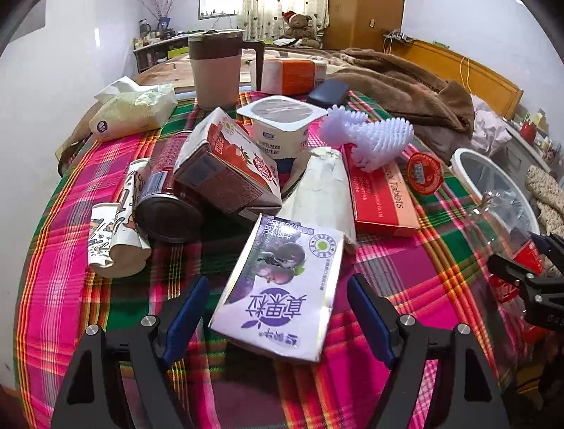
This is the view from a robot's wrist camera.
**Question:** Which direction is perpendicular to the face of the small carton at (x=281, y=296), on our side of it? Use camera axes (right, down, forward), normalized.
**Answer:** (-0.05, -0.70, -0.71)

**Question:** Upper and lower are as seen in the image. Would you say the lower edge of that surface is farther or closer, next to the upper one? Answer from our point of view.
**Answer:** closer

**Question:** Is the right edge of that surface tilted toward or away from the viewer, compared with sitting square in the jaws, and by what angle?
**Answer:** 4 deg toward the viewer

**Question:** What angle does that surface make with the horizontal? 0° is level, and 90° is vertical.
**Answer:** 7 deg

